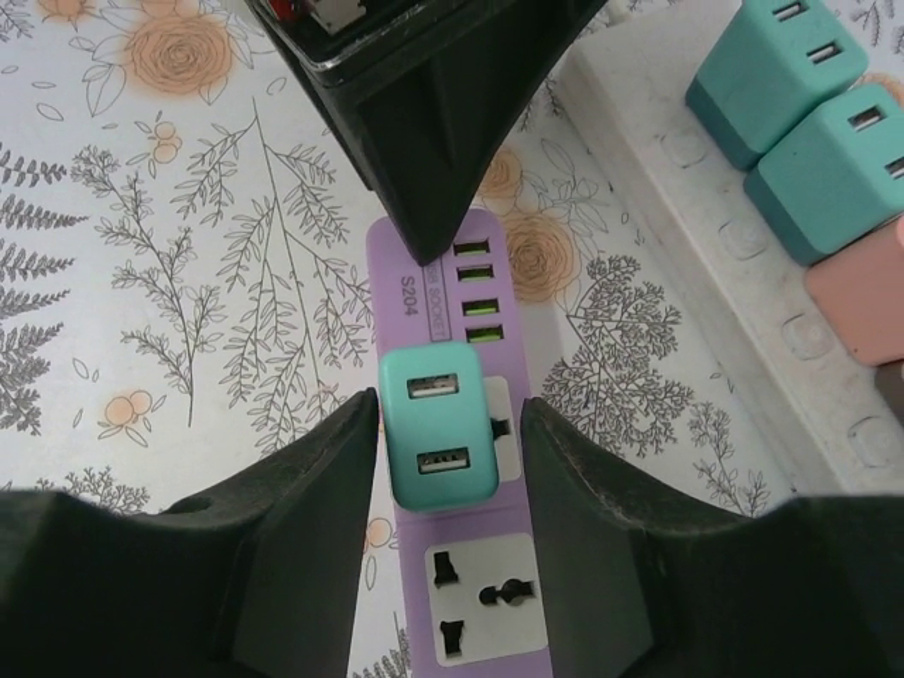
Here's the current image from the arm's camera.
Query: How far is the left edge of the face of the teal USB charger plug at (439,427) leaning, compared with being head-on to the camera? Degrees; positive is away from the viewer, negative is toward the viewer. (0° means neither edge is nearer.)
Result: -4
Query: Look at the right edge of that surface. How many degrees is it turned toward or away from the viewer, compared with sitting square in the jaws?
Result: Away from the viewer by 6 deg.
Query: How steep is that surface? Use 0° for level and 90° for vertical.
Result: 1 deg.
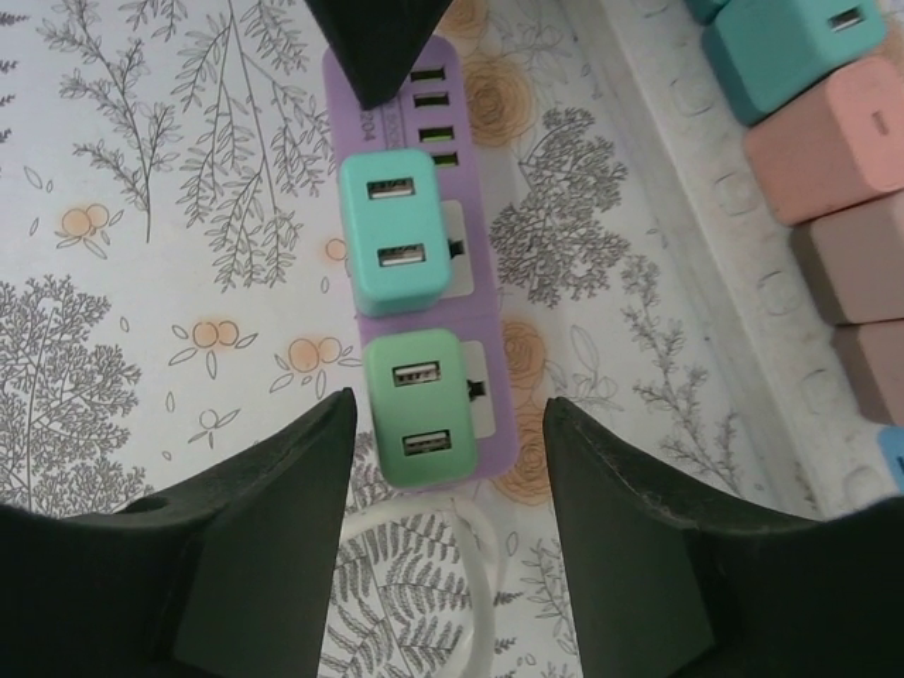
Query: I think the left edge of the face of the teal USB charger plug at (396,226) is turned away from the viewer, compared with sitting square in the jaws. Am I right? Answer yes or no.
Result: No.
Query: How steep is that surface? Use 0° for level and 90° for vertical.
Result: 2 deg.
